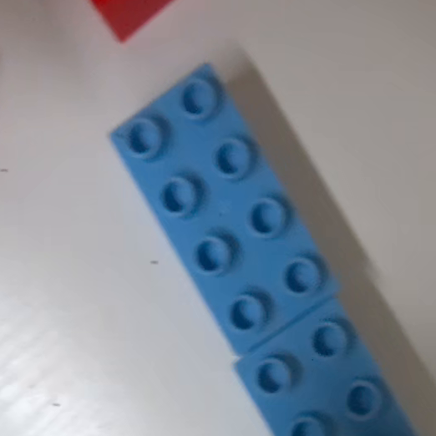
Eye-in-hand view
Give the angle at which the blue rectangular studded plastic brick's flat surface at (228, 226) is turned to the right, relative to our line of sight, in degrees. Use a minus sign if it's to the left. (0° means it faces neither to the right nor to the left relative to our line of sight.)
-6

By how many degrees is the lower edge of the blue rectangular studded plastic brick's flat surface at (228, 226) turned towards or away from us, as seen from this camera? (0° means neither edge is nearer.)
Towards by 7 degrees.

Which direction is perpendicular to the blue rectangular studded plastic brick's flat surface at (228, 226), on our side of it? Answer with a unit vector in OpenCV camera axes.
x=-0.12, y=-0.13, z=-0.98

